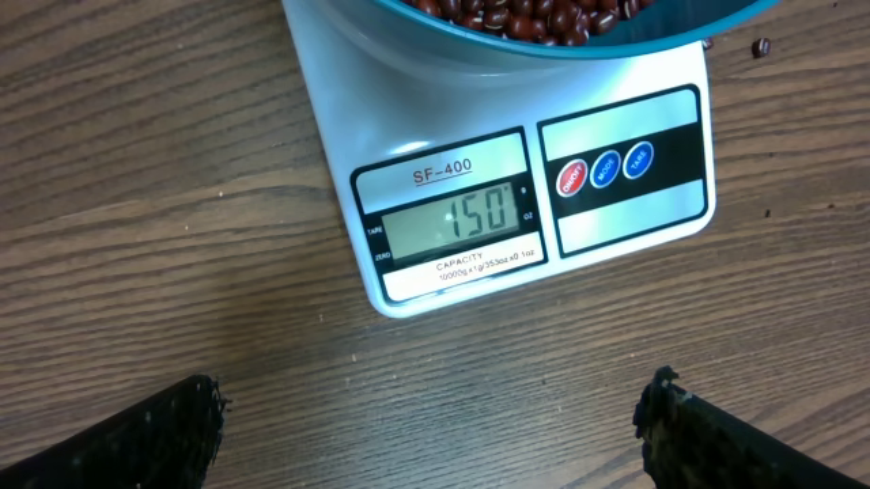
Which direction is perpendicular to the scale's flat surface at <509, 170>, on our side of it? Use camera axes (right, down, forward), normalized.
[0.13, 0.21, -0.97]
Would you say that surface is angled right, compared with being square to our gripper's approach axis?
yes
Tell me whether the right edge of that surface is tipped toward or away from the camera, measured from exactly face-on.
away
